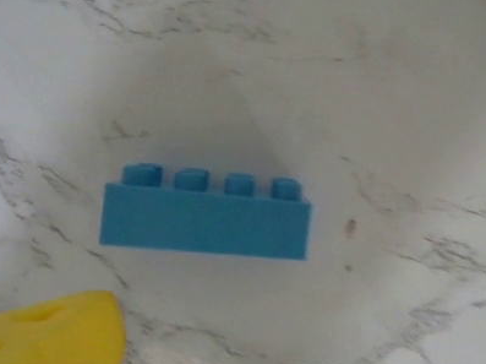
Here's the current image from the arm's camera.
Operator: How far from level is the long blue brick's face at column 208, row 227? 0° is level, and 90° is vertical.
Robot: 1 degree
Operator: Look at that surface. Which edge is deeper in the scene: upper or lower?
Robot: The lower edge
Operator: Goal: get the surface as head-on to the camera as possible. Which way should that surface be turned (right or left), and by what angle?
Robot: Turn it right by 5 degrees
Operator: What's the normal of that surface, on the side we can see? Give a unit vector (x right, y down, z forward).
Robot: x=-0.01, y=0.11, z=-0.99
